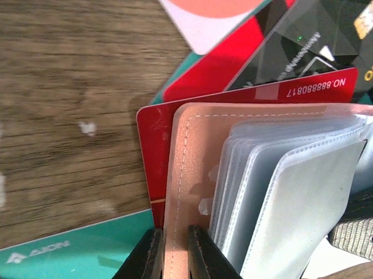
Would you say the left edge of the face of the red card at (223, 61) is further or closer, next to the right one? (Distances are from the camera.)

closer

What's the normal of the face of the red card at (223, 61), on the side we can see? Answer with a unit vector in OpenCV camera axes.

(0.38, 0.37, -0.85)

